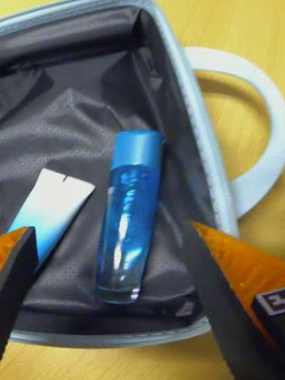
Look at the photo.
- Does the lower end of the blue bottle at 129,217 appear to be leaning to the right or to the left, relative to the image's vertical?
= left
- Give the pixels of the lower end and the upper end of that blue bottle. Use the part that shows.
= 113,303 and 142,130
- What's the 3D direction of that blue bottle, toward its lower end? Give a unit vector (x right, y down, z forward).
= (-0.12, 0.99, -0.12)
